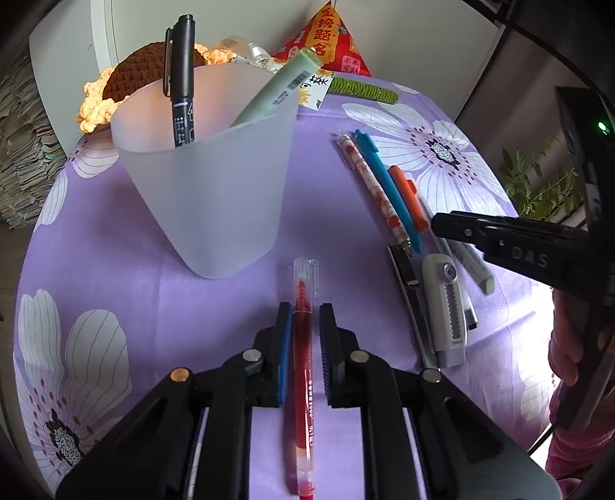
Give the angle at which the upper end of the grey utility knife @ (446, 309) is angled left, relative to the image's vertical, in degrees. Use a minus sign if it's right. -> 6
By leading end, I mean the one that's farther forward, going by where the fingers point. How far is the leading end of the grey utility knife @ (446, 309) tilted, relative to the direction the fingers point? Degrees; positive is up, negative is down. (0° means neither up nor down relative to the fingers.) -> 50
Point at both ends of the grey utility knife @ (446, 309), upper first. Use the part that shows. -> (437, 252) and (450, 367)
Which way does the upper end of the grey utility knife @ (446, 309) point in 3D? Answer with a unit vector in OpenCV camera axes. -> x=0.02, y=-0.91, z=0.42
